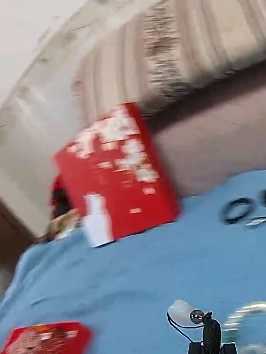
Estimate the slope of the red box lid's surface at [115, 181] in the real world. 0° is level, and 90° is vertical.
70 degrees
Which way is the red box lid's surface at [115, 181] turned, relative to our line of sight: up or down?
down
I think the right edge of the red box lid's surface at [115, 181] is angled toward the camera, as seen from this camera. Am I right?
yes
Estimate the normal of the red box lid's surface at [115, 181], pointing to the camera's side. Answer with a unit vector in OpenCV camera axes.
x=-0.57, y=0.23, z=-0.79
